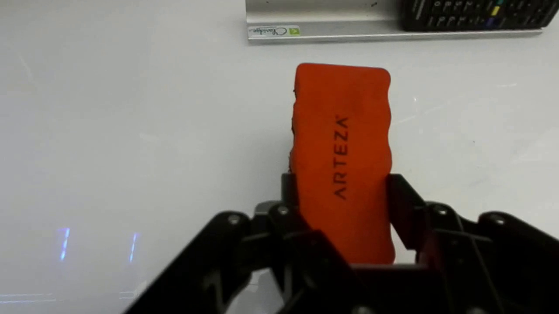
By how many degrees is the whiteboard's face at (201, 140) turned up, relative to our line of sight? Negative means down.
32
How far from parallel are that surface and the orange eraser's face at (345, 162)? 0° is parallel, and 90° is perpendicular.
16°
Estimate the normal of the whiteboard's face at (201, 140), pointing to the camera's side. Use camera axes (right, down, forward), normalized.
(0.07, -0.48, -0.88)
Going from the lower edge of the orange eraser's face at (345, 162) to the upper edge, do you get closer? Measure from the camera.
no
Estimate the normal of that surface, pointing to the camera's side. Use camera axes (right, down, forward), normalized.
(0.04, -0.22, -0.97)
